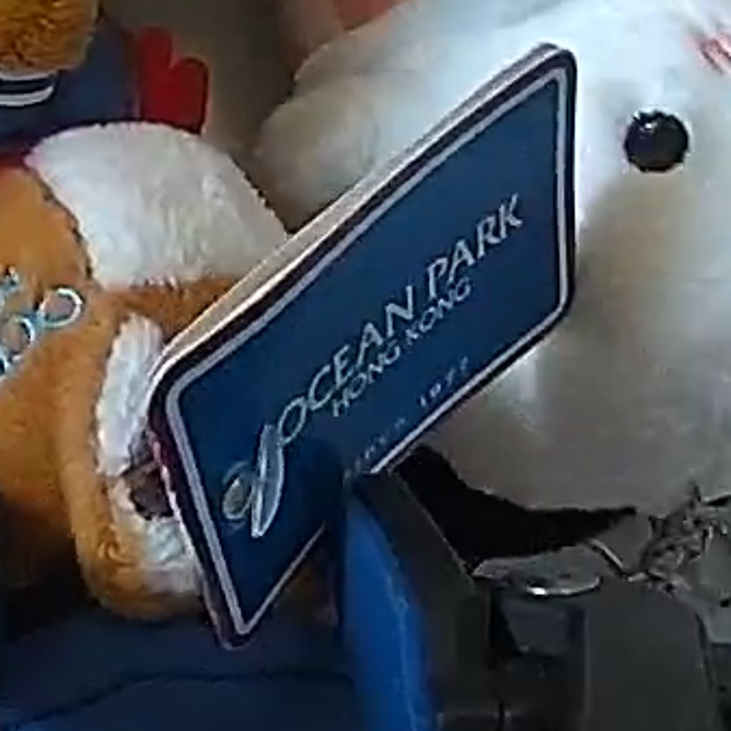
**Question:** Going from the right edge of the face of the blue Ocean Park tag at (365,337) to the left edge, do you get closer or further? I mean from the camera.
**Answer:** Closer.

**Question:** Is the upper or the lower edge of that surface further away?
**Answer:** Lower.

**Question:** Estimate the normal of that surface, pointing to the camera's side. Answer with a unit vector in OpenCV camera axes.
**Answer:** (0.70, 0.21, -0.69)

